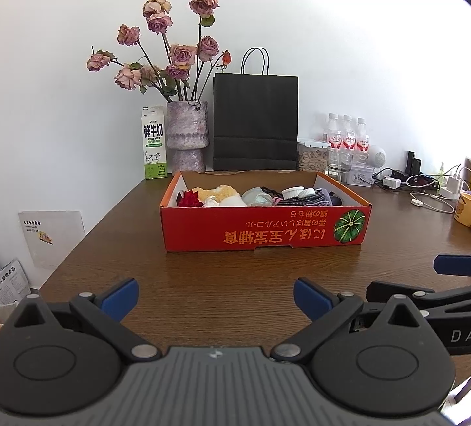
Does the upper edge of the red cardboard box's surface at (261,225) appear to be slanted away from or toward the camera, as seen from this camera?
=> toward
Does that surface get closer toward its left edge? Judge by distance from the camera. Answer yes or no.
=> yes
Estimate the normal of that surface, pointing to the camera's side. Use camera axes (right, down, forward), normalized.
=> x=0.10, y=0.43, z=-0.90
